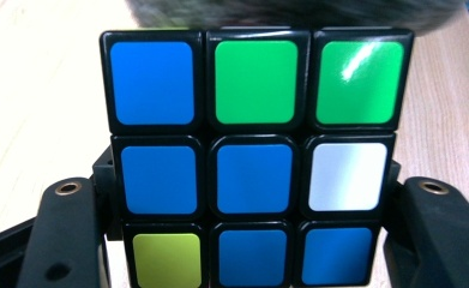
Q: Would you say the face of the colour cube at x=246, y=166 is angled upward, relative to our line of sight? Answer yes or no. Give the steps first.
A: Normal (right, down, forward): x=0.05, y=0.25, z=-0.97
Result: no
